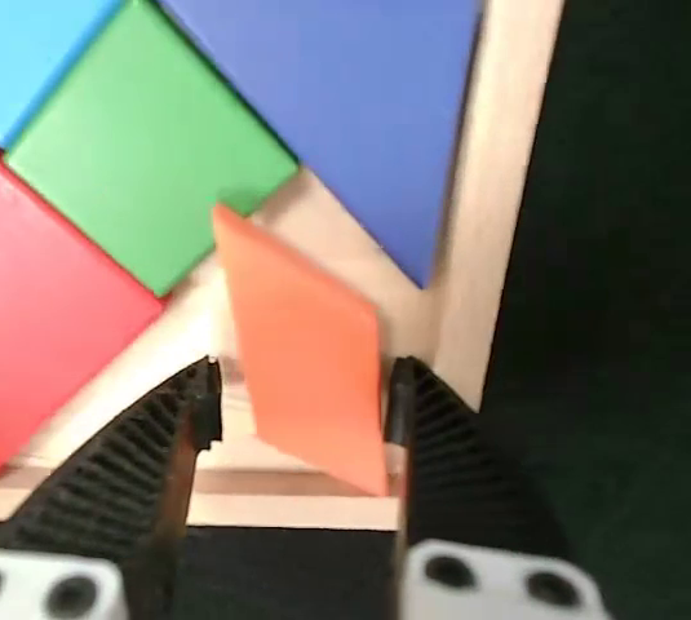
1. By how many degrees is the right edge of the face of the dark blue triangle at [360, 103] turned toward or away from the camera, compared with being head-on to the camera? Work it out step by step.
Normal (right, down, forward): [0.08, 0.45, -0.89]
Result: away by 6°
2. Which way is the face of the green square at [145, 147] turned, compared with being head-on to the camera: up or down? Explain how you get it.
Normal (right, down, forward): [0.06, 0.48, -0.88]
Result: down
